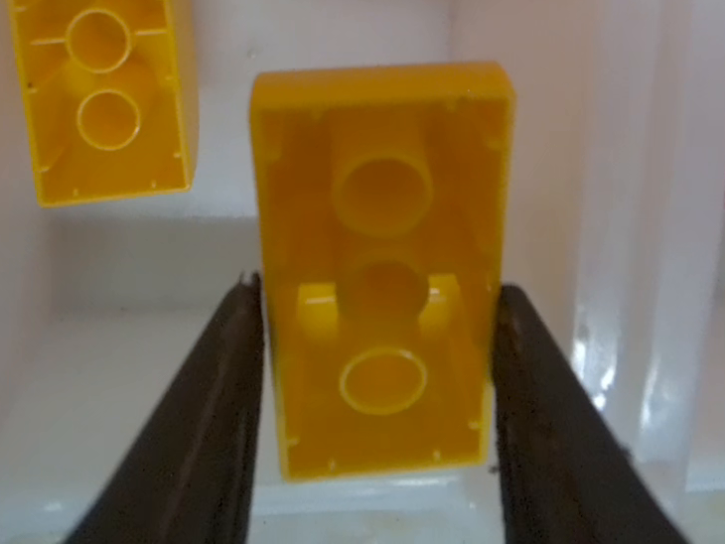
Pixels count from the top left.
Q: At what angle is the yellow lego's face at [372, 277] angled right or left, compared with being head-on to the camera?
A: 5° right
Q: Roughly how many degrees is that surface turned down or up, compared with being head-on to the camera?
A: 41° down
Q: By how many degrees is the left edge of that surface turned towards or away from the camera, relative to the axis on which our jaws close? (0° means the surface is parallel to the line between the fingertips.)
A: 3° towards the camera
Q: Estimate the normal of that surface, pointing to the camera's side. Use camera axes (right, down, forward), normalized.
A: (0.05, 0.65, -0.75)
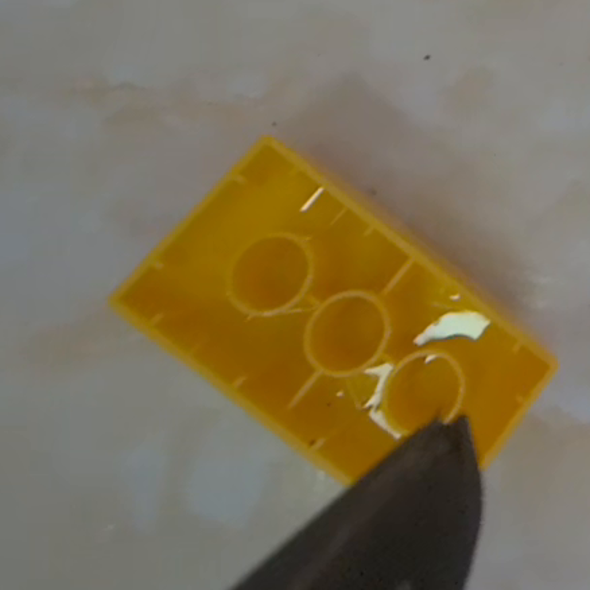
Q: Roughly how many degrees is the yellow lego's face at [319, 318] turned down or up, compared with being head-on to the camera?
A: 1° down
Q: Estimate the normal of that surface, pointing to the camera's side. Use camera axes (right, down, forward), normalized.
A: (-0.25, 0.00, -0.97)
